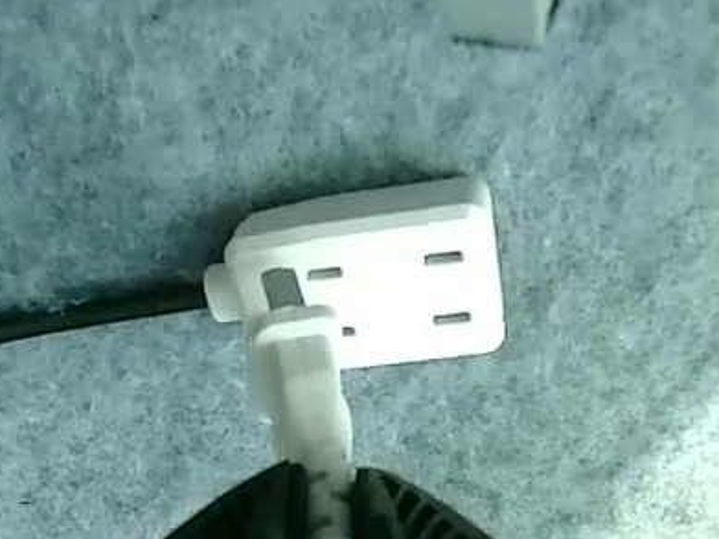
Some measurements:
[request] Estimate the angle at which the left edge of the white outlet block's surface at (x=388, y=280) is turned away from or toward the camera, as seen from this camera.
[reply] Away by 4°
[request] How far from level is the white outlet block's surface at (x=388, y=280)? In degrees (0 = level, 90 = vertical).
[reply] 4°
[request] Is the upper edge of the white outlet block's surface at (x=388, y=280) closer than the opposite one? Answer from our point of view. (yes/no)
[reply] Yes
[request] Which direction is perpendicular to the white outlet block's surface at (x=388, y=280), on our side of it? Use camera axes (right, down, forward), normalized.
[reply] [-0.09, 0.44, -0.89]
